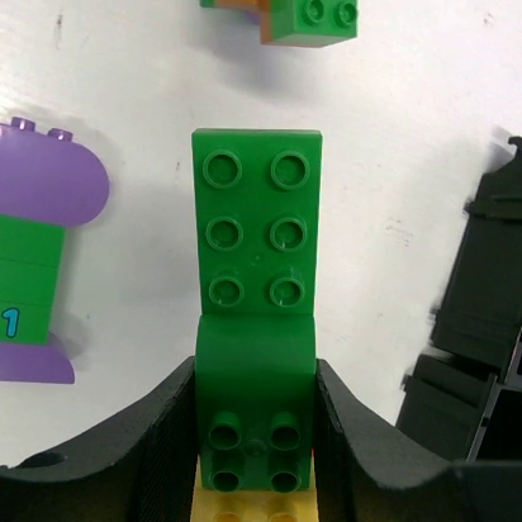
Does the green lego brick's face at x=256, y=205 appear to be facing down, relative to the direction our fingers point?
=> Nope.
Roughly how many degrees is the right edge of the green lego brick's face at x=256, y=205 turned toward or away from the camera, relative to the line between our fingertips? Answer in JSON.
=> {"direction": "away", "degrees": 4}
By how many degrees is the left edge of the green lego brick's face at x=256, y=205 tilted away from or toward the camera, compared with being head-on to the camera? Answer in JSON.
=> {"direction": "toward", "degrees": 1}
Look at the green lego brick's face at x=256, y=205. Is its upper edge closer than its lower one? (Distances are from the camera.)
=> Yep.
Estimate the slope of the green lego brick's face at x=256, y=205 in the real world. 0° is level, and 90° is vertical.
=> 27°.
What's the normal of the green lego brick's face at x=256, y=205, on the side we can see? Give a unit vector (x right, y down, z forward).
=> x=0.02, y=0.34, z=-0.94
